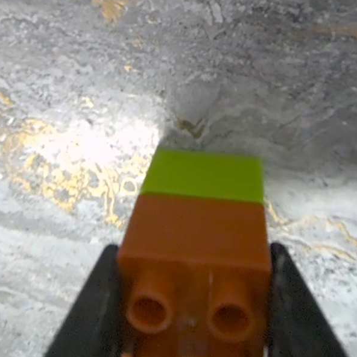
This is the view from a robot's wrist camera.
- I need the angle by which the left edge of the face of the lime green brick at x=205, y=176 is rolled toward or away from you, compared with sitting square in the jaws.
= toward me by 3 degrees
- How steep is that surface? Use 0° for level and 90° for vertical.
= 88 degrees
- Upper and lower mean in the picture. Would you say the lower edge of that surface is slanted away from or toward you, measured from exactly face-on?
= toward me
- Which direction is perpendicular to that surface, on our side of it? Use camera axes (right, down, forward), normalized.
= x=0.04, y=-0.84, z=-0.53
